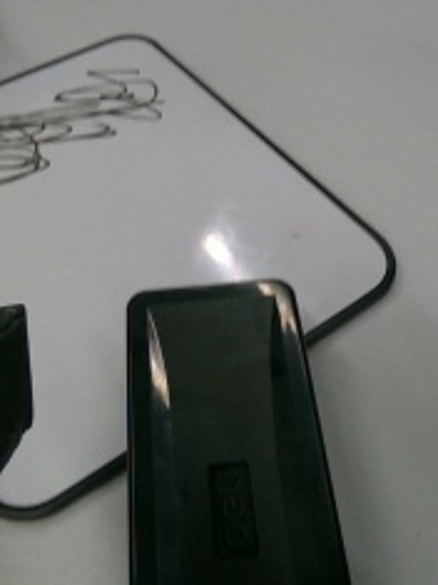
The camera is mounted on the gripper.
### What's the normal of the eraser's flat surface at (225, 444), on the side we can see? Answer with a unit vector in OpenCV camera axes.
[-0.05, -0.53, -0.85]

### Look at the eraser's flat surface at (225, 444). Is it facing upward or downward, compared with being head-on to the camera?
up

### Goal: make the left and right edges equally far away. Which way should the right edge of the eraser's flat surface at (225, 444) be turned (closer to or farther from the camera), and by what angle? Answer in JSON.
{"turn": "farther", "degrees": 2}

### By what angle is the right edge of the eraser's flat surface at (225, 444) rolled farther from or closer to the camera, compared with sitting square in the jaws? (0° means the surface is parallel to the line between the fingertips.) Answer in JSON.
{"direction": "closer", "degrees": 3}

